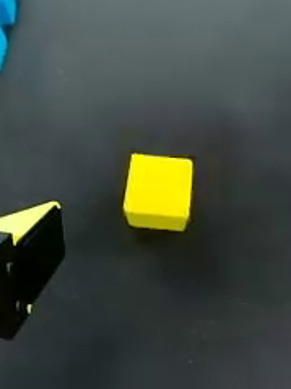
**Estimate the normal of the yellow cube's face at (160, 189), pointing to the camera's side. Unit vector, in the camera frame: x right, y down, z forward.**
[-0.02, -0.27, -0.96]

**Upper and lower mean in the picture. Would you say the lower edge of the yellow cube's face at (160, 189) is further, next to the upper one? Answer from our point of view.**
no

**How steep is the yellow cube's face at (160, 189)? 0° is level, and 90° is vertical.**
3 deg

